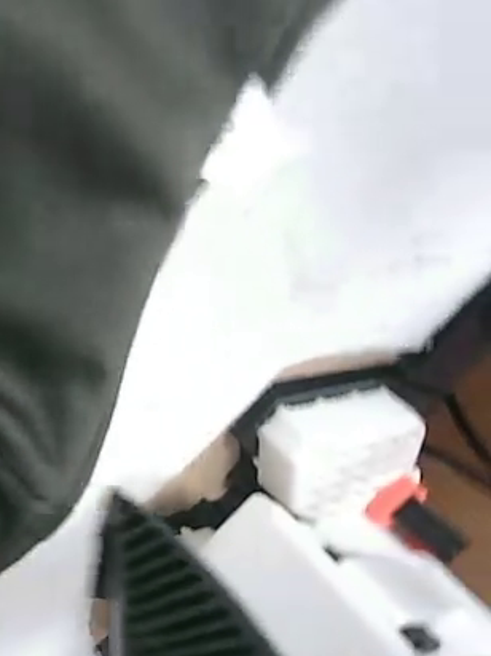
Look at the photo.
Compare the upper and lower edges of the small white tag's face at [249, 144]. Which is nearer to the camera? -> Upper
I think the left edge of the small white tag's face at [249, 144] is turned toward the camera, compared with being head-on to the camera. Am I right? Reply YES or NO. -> YES
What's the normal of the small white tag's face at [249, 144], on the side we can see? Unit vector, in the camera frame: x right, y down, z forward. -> [0.64, 0.55, -0.54]
